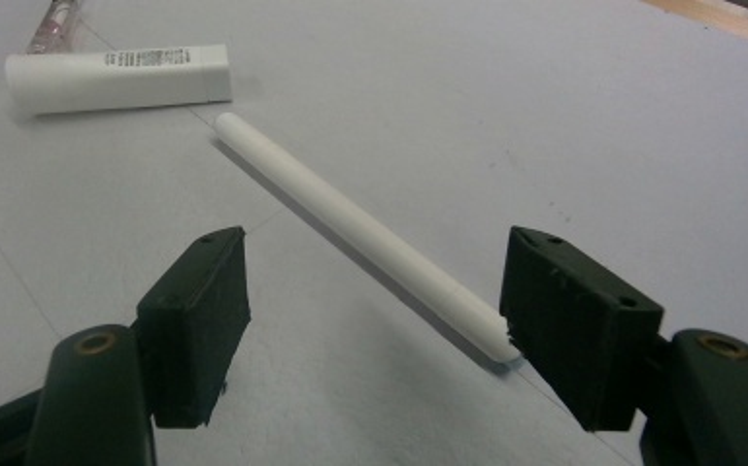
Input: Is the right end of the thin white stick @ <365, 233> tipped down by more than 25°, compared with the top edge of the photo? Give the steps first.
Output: Ends: right <519, 354>; left <217, 119>
Result: Yes.
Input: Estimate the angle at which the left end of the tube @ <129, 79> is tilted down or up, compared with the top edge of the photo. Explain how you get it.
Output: Ends: left <9, 89>; right <230, 70>
Result: 5° down.
